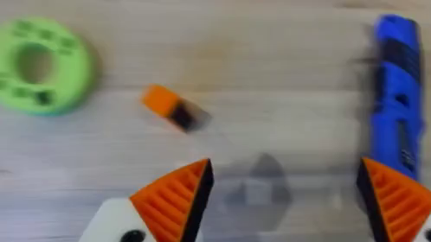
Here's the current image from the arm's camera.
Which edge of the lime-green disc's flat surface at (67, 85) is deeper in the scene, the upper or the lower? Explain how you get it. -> Normal (right, down, forward): [-0.06, -0.14, -0.99]
Result: the upper edge
